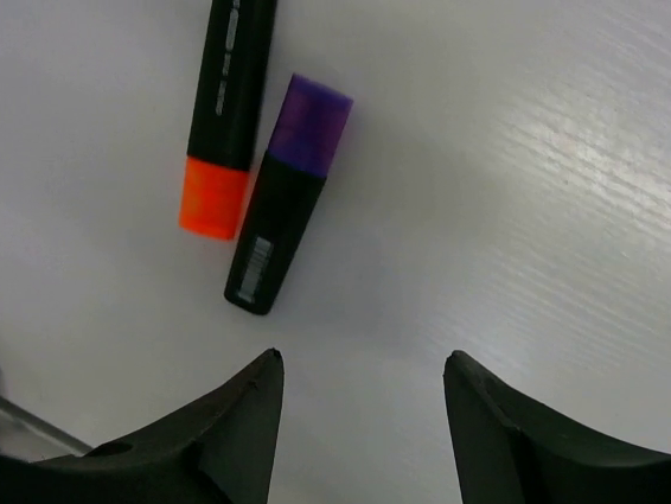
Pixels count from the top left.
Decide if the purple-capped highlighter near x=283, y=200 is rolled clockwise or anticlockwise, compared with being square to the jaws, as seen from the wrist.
clockwise
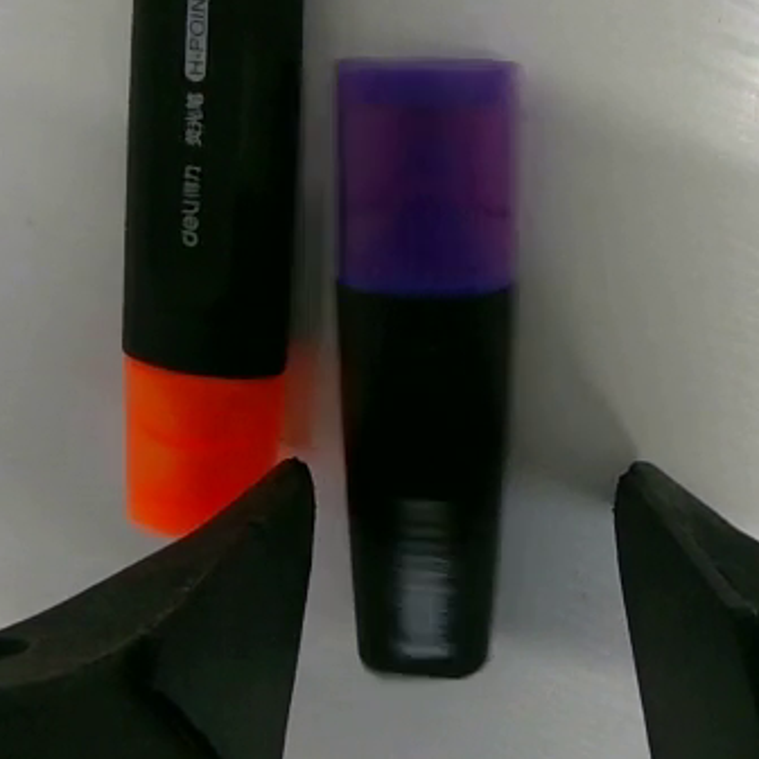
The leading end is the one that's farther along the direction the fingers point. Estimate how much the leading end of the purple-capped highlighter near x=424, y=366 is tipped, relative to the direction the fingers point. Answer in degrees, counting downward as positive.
-59
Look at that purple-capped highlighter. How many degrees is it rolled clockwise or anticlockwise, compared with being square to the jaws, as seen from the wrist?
0°
